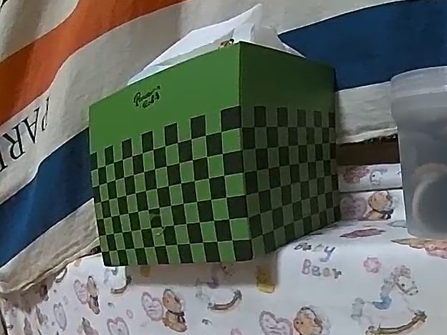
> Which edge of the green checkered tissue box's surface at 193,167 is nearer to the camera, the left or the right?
the right edge
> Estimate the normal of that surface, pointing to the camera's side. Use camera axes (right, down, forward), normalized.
x=-0.64, y=0.08, z=-0.77
